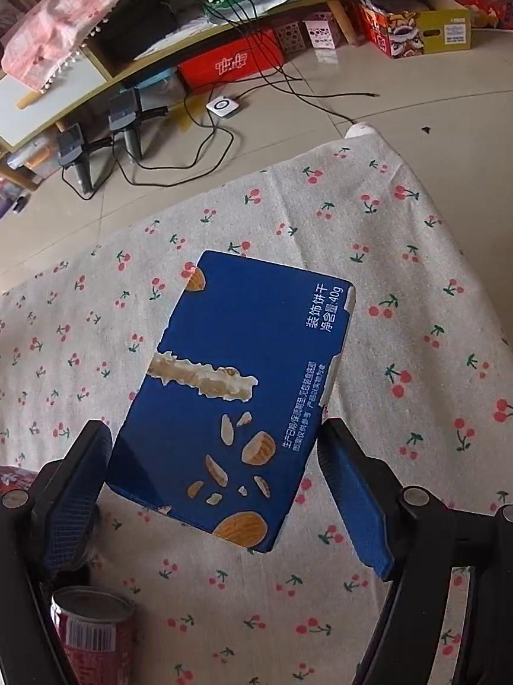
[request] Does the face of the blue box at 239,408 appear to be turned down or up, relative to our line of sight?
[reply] up
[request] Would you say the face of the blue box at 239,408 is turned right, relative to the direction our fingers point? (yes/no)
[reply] no
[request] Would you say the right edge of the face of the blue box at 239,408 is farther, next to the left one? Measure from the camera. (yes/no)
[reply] no
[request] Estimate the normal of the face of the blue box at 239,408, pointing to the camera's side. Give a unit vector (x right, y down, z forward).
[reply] (-0.10, -0.37, -0.93)
